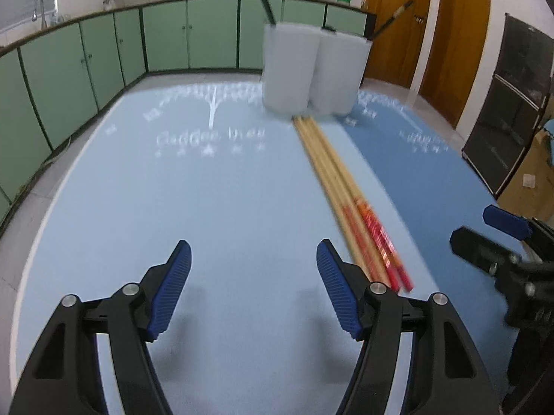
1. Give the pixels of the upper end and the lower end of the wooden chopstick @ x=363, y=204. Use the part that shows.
x=309, y=119 and x=406, y=293
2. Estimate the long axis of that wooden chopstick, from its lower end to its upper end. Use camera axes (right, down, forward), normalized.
[-0.22, -0.76, 0.61]
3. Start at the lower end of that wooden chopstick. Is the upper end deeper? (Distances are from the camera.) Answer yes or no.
yes
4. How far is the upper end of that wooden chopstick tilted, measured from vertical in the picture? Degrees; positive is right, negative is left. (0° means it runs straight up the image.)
-29
